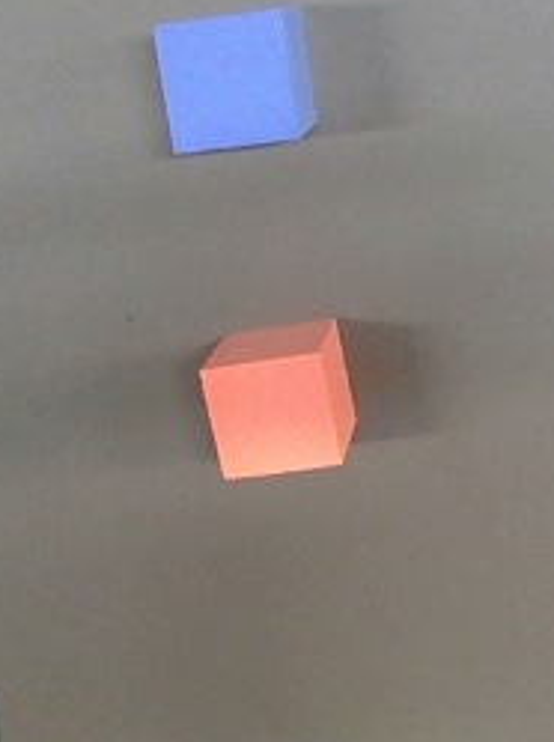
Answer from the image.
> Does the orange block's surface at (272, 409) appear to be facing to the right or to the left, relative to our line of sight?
to the left
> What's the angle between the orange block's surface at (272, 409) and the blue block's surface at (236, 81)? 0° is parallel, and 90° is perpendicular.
1 deg
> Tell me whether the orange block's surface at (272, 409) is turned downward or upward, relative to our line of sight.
downward
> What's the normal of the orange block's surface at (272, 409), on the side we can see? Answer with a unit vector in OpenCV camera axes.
(-0.18, 0.33, -0.93)
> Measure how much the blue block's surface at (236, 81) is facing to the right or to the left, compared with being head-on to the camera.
13 deg to the left
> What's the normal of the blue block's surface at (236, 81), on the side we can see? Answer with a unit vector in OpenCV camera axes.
(-0.19, 0.32, -0.93)
